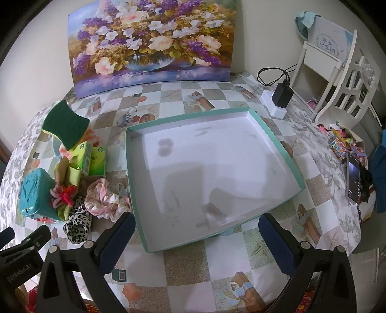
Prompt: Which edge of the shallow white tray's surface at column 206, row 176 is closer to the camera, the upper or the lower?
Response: The lower edge

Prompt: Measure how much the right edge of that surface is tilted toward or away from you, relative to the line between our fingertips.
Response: 3° away from me

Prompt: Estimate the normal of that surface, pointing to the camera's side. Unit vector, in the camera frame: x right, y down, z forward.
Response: [0.05, -0.58, -0.81]

